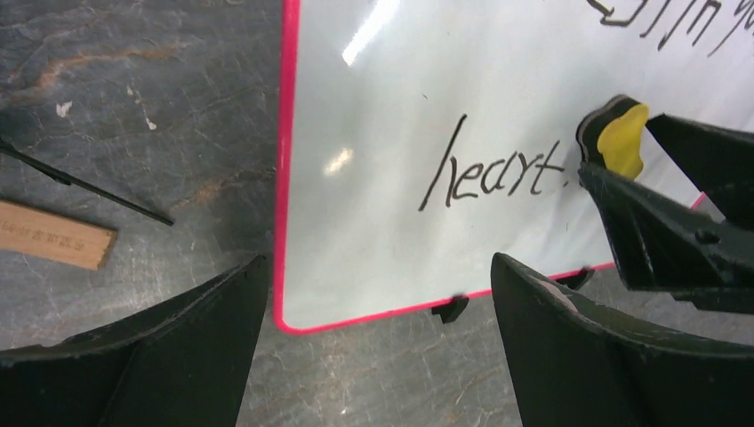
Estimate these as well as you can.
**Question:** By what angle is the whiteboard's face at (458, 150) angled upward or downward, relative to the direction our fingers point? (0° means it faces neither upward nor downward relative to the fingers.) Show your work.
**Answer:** Normal (right, down, forward): (0.35, 0.61, -0.71)
Fingers: (0.00, -0.77, 0.64)
Result: 9° up

